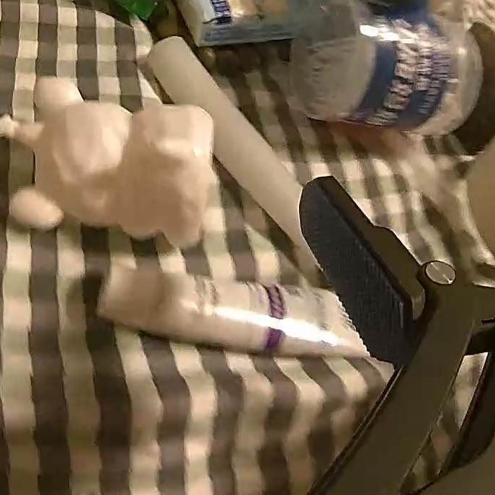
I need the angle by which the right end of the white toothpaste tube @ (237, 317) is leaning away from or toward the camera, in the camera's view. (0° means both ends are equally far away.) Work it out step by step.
Ends: right (373, 329); left (102, 288)
Axis, left to right (right, down, forward): x=0.90, y=0.22, z=0.39
Result: Away by 26°
